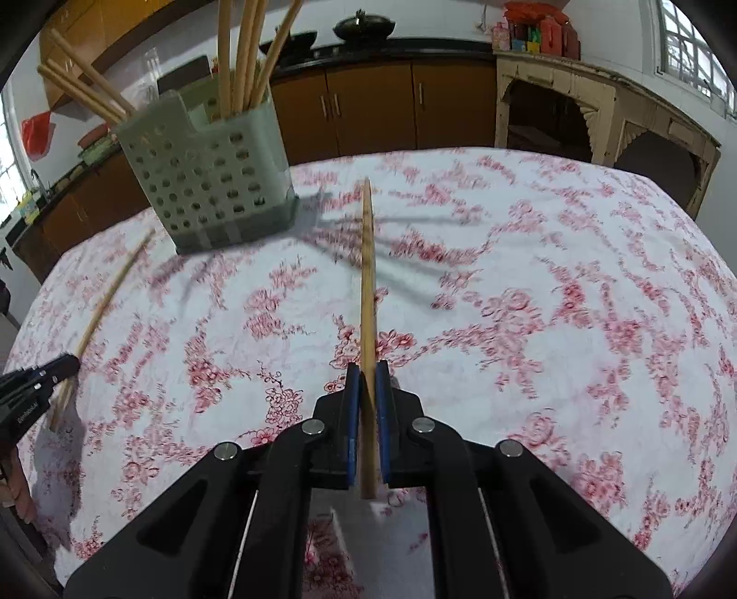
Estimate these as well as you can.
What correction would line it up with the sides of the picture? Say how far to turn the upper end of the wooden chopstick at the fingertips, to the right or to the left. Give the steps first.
Ends: upper [367, 178]; lower [369, 498]
Result: 0°
